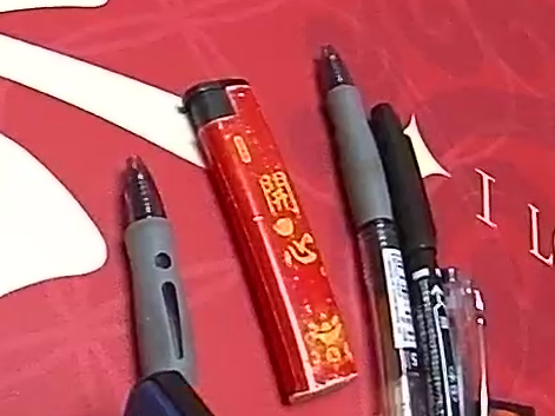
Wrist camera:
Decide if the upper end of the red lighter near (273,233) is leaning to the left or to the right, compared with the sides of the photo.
left

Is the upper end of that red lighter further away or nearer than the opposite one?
further away

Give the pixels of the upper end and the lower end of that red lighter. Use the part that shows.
(213,77) and (319,394)

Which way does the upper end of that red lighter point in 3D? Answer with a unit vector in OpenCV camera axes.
x=-0.35, y=-0.89, z=0.29

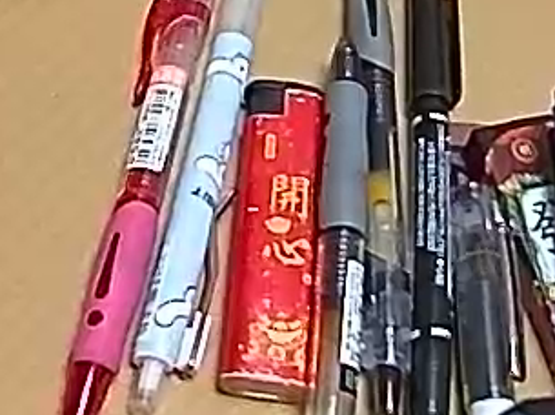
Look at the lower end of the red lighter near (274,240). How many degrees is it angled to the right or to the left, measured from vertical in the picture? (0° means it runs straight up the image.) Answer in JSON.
{"direction": "left", "degrees": 4}

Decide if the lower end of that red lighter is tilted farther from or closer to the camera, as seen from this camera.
closer

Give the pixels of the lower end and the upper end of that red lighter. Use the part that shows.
(261,400) and (283,80)

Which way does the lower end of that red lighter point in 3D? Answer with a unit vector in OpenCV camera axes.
x=-0.05, y=0.86, z=-0.51

